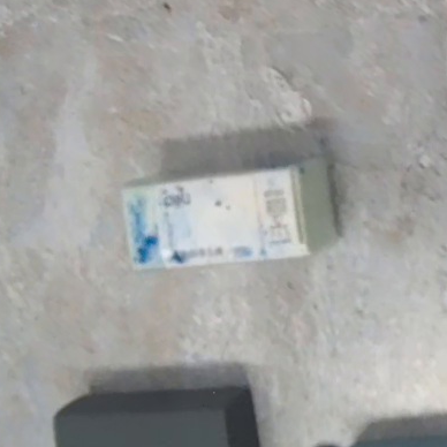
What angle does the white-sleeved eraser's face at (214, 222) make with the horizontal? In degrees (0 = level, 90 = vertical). 1°.
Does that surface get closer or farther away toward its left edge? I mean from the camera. Farther away.
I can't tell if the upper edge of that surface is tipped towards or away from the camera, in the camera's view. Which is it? Towards the camera.
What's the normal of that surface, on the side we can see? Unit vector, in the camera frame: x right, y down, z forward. (-0.61, 0.24, -0.76)
